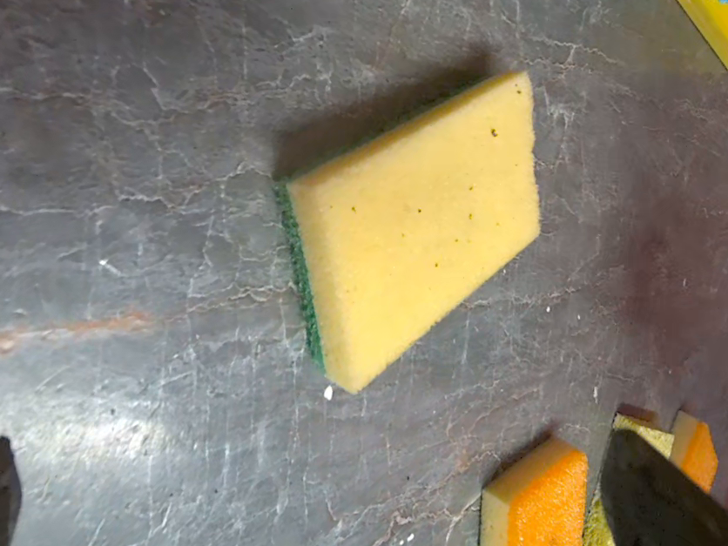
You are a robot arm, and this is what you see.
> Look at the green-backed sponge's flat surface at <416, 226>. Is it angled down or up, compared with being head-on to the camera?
Down.
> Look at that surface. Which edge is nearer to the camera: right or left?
The left edge.
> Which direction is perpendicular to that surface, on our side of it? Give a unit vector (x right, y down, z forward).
(0.70, 0.28, -0.66)
